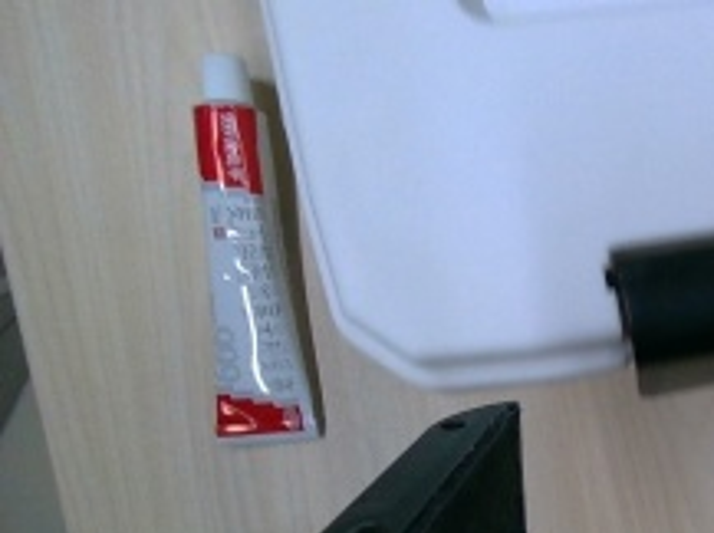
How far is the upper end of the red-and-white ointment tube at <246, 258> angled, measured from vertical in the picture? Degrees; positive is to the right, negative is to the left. -7
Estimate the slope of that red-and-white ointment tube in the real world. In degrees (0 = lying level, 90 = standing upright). 5°
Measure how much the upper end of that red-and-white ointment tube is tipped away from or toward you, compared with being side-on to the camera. 2° away
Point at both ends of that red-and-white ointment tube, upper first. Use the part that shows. <219, 55> and <270, 441>
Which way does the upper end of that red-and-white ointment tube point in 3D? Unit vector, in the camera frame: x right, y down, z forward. x=-0.06, y=-1.00, z=0.03
